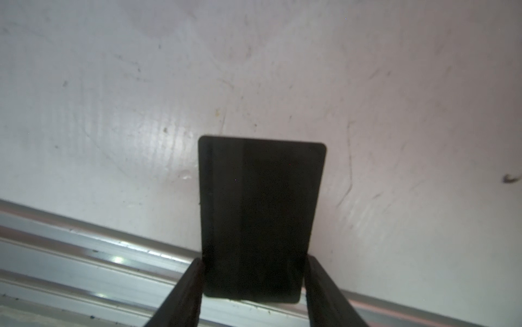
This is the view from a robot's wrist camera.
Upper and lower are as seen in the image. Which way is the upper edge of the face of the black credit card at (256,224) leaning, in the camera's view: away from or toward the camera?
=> toward
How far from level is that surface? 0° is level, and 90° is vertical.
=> 2 degrees
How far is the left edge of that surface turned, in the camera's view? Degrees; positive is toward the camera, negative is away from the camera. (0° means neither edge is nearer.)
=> 0
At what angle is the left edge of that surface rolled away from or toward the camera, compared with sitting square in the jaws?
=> away by 2 degrees
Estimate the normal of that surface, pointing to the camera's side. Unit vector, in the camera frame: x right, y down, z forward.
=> x=0.02, y=0.30, z=-0.95
